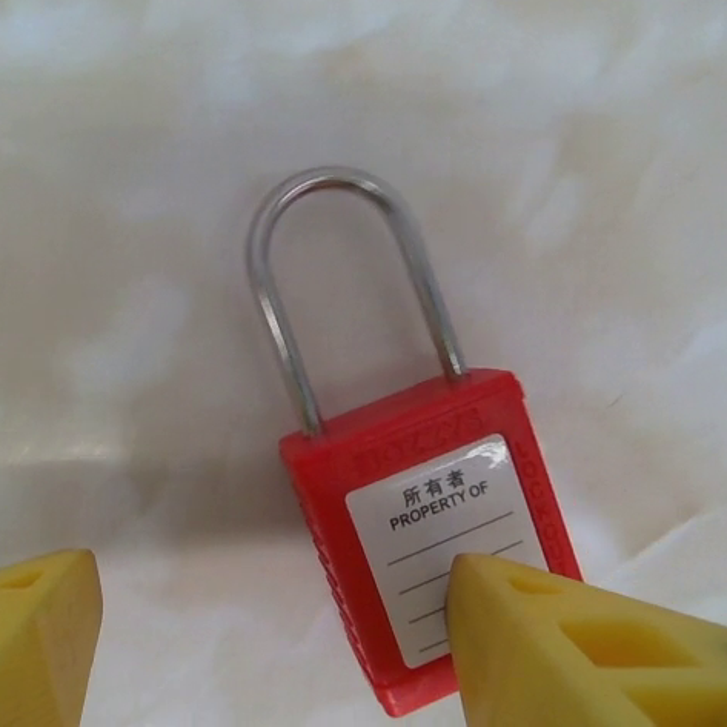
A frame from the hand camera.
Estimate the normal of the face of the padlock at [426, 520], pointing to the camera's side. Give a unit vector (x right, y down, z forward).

(0.24, 0.03, -0.97)

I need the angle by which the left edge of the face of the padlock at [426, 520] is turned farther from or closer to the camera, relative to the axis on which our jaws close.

closer by 6 degrees

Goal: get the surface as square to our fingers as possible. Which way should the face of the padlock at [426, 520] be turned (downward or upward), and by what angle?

turn it down by 25 degrees

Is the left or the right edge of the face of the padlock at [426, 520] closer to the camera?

left

